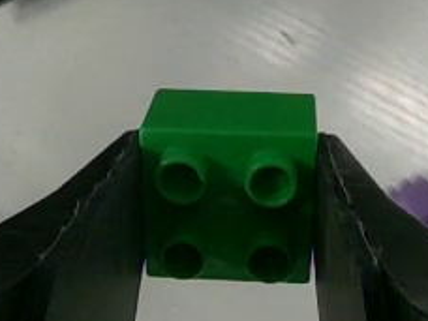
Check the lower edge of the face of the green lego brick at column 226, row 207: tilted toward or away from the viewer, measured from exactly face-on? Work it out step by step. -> Normal (right, down, forward): x=-0.12, y=0.43, z=-0.90
Result: away
